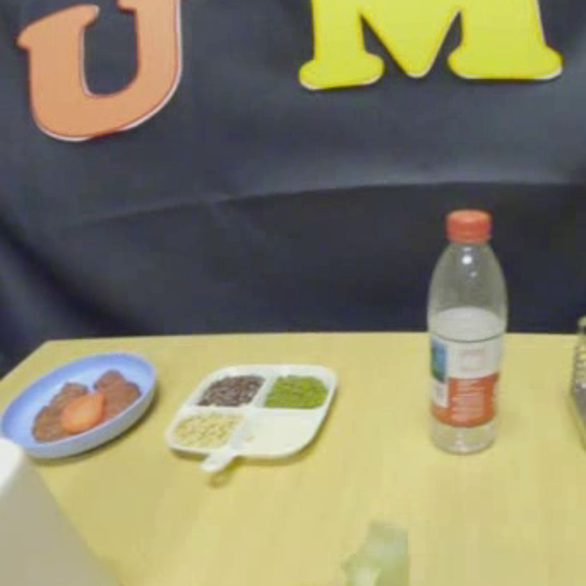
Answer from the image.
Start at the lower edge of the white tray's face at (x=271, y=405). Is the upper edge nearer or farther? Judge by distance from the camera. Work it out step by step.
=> Normal (right, down, forward): [-0.16, -0.91, -0.39]
Result: Farther
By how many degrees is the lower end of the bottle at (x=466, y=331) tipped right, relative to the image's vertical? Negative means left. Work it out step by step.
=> Ends: lower (x=462, y=453); upper (x=468, y=209)
Result: -1
